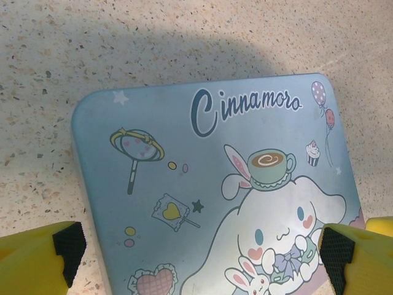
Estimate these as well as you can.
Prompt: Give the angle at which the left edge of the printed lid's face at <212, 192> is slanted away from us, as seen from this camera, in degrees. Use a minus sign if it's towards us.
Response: -34

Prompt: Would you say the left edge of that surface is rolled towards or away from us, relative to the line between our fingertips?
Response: Towards

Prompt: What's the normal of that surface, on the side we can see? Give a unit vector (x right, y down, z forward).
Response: x=0.51, y=-0.11, z=-0.85

